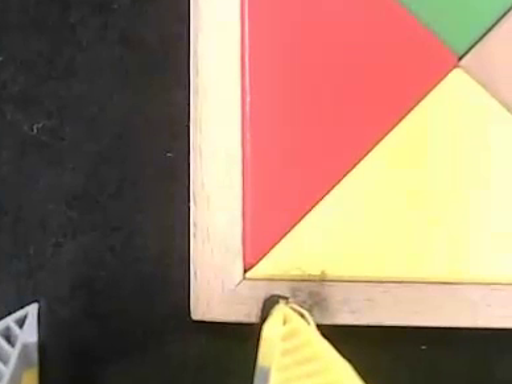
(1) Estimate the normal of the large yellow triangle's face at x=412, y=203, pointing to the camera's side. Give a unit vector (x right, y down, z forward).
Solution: (0.28, -0.17, -0.95)
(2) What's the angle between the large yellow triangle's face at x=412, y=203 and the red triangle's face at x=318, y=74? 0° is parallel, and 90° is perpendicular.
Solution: 1 degree
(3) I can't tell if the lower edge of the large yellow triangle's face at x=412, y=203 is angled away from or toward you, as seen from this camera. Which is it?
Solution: toward
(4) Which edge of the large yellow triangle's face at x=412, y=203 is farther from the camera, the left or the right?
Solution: right
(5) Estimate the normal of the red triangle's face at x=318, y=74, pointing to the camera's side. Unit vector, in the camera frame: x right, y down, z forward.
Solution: (0.29, -0.17, -0.94)
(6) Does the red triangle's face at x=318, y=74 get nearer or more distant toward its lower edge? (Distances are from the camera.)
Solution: nearer
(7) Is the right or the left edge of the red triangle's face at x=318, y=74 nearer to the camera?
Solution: left
